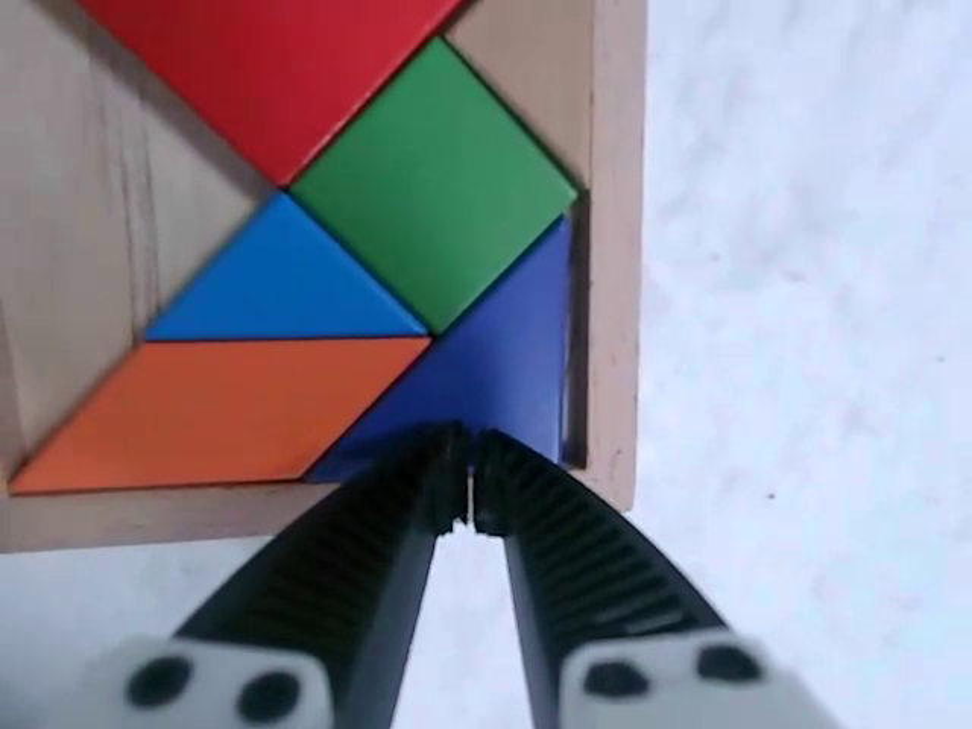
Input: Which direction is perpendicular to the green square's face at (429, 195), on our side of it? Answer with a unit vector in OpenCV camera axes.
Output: [0.10, 0.19, -0.98]
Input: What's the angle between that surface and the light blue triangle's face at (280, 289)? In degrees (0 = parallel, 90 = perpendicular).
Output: 1 degree
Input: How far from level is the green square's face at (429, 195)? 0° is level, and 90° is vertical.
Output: 3 degrees
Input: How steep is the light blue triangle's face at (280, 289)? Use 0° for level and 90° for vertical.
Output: 4 degrees
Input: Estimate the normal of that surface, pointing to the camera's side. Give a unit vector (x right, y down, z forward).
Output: [0.09, 0.21, -0.97]
